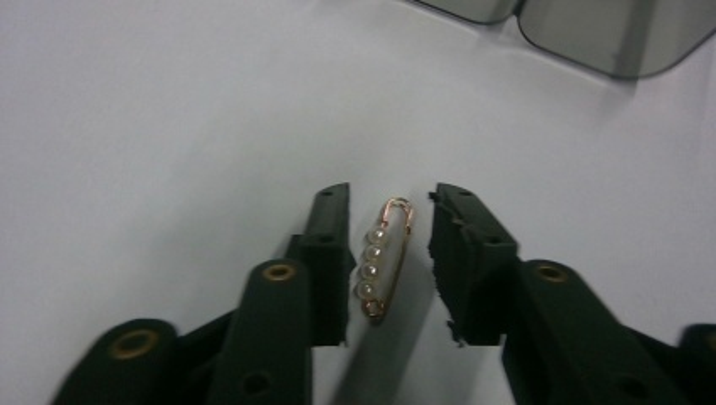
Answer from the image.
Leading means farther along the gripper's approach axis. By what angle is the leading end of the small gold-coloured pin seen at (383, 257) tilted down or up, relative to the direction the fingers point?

48 degrees up.

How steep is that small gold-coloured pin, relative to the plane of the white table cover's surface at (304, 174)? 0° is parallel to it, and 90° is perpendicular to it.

1 degree.

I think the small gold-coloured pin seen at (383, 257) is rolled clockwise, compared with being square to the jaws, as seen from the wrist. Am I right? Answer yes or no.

Yes.

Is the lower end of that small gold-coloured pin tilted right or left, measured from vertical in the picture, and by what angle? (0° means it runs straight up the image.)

16 degrees left.

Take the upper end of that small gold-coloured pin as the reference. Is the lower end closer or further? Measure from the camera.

Closer.

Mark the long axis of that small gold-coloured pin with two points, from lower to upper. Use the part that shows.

(365, 319) and (400, 197)

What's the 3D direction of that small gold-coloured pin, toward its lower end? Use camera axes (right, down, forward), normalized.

x=-0.29, y=0.87, z=-0.40

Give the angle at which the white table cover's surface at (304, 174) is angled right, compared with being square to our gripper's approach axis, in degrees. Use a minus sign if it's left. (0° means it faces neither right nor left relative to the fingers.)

3

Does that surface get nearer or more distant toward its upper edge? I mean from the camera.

More distant.

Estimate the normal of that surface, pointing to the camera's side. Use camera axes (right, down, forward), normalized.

x=0.04, y=-0.39, z=-0.92

